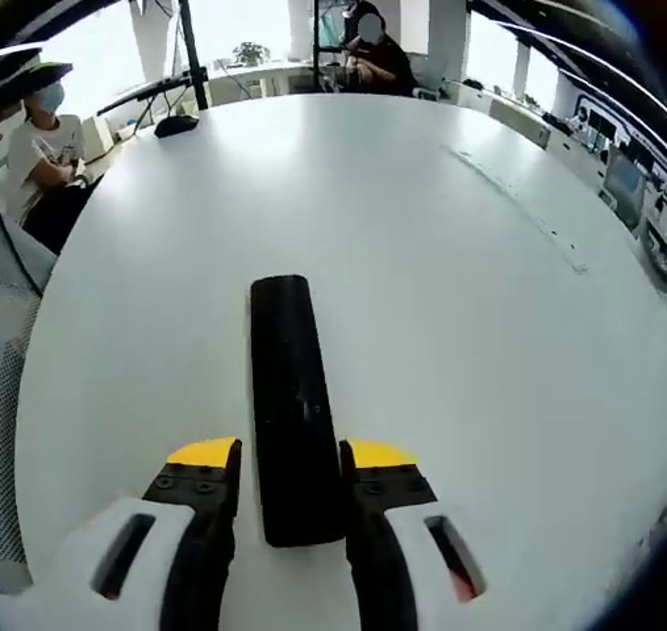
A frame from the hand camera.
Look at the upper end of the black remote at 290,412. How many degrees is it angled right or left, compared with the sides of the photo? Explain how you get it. Ends: upper 279,276; lower 303,545
Result: 5 deg left
